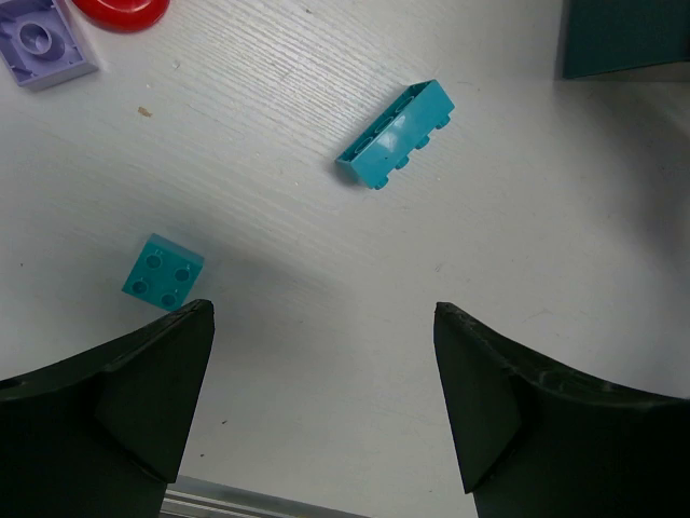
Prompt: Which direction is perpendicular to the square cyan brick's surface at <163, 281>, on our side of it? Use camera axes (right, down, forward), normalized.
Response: [0.32, 0.24, -0.92]

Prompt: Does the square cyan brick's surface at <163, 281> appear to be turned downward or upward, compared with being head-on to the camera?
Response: downward

